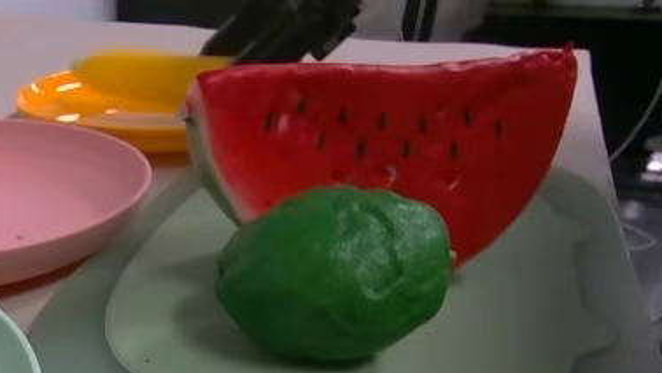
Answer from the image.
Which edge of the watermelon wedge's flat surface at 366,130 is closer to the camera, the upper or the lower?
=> Lower
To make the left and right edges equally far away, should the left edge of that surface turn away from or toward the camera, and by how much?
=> Turn it toward the camera by 2 degrees
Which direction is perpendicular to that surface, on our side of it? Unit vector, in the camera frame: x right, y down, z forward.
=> x=-0.08, y=-0.11, z=-0.99
